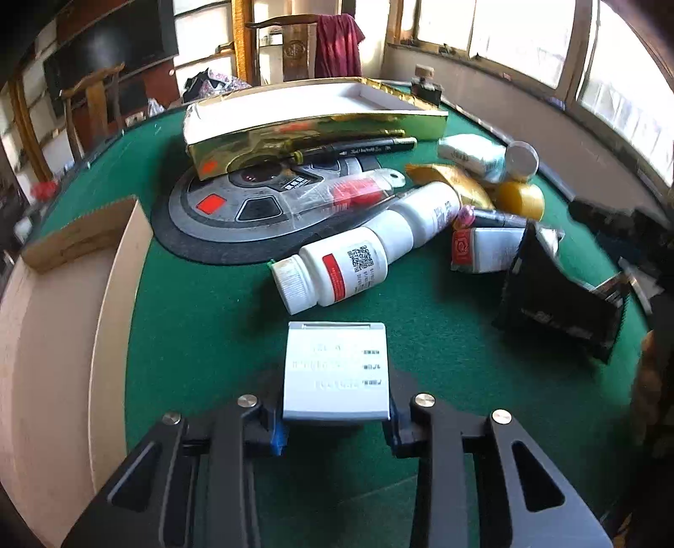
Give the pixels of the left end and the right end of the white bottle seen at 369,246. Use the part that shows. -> 283,302 and 455,192
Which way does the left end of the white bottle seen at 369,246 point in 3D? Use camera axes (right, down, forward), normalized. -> [-0.77, 0.51, -0.38]
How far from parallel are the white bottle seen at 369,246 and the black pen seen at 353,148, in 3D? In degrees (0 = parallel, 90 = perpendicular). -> 14°
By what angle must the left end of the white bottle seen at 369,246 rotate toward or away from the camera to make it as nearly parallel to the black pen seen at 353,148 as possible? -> turn it 7° away from the camera
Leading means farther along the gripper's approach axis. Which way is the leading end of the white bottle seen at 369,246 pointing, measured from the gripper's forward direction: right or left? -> right
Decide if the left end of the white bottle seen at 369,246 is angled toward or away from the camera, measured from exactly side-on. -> toward
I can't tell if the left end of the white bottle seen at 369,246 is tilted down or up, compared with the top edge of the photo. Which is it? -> down
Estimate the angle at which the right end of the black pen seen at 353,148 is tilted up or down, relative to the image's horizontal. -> 8° up
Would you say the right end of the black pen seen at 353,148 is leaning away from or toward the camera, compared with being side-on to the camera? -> away
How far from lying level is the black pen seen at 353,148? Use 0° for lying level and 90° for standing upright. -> 0°
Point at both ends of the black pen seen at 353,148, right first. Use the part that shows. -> 417,142 and 291,160
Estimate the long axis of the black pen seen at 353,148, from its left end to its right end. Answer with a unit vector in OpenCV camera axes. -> [0.90, -0.32, 0.28]
